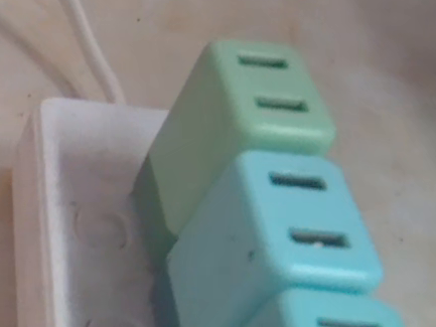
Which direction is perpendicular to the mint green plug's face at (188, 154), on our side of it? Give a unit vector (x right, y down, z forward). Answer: (-0.87, -0.18, -0.46)
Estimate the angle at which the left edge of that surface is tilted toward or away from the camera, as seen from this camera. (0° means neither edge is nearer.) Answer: Away by 64°.
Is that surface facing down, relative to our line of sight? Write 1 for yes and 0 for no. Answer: 0
